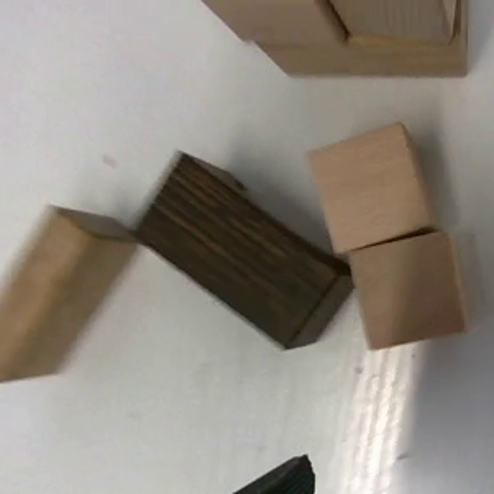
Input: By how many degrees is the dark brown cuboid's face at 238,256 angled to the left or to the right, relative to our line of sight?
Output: Left by 23 degrees.
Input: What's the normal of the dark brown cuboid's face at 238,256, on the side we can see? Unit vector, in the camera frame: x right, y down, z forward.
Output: (-0.39, -0.06, -0.92)
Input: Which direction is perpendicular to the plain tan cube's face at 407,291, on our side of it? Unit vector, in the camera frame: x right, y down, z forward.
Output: (-0.36, -0.06, -0.93)
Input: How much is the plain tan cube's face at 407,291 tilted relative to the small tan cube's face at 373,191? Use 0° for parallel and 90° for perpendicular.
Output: 2 degrees.
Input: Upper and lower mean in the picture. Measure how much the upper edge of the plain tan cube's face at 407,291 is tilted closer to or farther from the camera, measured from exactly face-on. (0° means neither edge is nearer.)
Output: 0 degrees.
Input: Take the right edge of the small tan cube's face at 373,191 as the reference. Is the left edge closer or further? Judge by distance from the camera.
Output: Further.
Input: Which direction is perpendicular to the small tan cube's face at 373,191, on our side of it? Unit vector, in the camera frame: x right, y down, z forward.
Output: (-0.39, -0.06, -0.92)
